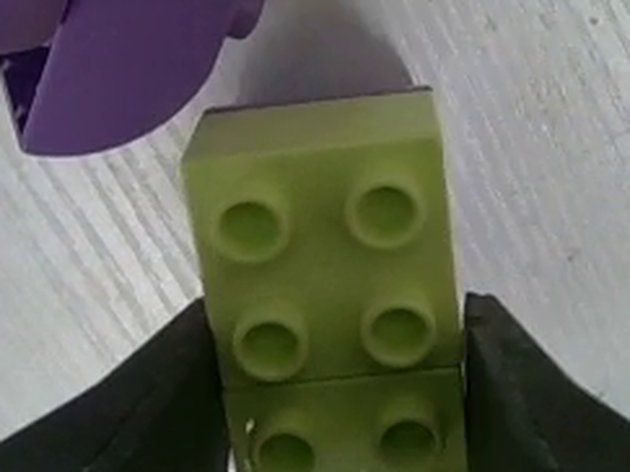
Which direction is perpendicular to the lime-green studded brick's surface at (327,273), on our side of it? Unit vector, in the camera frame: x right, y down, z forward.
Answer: (-0.06, 0.35, -0.93)
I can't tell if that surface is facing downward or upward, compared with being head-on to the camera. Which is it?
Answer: down
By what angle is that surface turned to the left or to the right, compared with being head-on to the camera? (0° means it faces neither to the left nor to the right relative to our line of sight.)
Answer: 3° left
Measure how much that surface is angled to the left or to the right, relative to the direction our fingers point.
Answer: 1° right
